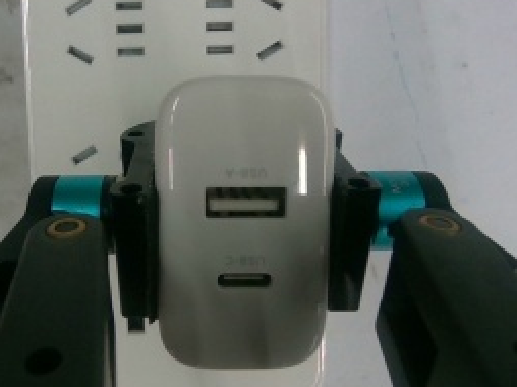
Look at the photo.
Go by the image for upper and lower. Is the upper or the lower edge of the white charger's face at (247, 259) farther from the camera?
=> lower
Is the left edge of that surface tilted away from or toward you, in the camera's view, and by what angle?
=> 6 degrees toward
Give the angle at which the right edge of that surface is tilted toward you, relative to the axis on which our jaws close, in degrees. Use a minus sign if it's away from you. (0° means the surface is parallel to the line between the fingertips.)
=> 2
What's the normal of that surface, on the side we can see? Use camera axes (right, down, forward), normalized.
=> x=0.12, y=0.19, z=-0.97
